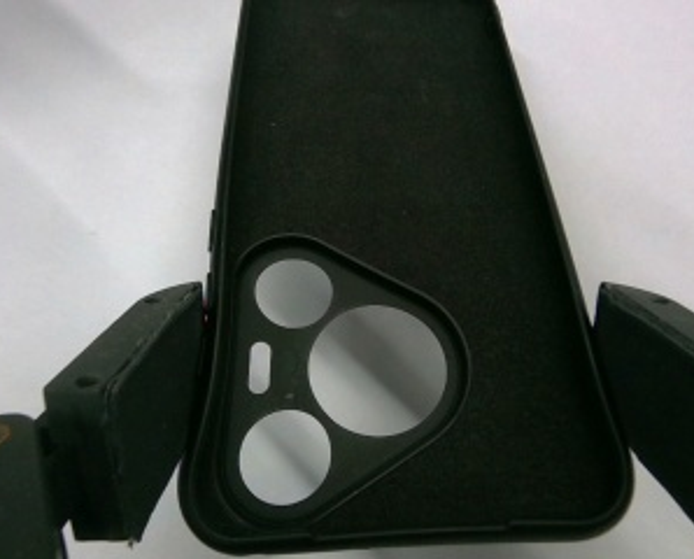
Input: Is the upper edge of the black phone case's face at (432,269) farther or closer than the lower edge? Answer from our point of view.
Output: farther
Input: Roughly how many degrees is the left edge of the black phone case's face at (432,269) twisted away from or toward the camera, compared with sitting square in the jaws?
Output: toward the camera by 1°
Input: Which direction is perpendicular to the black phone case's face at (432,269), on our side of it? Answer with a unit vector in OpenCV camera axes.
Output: (0.01, -0.46, -0.89)
